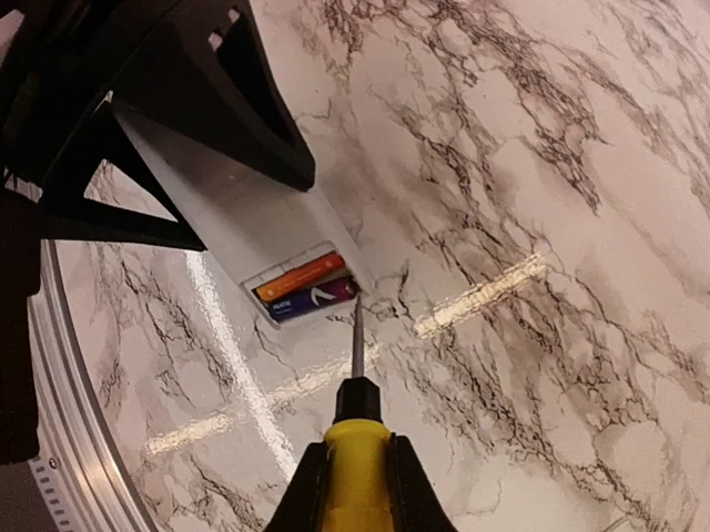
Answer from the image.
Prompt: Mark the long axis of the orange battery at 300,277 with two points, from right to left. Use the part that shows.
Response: 341,257 and 258,297

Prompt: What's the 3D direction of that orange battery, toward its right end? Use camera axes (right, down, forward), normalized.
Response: [0.84, -0.40, -0.37]

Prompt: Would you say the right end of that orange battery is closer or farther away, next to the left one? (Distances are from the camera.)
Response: Closer

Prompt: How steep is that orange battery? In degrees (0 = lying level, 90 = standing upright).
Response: 19°

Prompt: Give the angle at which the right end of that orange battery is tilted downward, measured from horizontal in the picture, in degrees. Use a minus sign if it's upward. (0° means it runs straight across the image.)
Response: -26

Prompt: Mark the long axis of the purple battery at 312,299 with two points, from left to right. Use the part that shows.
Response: 269,313 and 356,283

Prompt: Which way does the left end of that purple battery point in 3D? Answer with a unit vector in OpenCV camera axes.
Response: [-0.85, 0.32, 0.42]

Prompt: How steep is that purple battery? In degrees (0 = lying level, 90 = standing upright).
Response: 21°

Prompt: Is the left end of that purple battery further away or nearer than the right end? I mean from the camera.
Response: Further away

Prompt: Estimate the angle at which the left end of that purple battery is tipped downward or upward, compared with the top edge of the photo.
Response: 19° down

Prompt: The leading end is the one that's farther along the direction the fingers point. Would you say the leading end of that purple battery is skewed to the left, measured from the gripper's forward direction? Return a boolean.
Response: True

